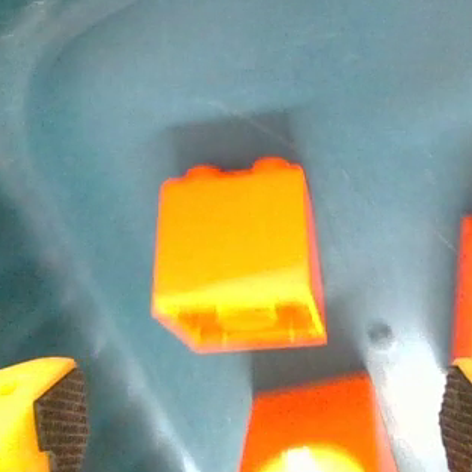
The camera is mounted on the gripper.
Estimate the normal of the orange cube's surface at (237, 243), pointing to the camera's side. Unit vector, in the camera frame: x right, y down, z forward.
(-0.19, -0.42, -0.89)

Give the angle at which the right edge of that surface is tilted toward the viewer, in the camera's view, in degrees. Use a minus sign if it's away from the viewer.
12

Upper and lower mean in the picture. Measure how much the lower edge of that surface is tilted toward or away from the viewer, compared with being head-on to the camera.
24° toward

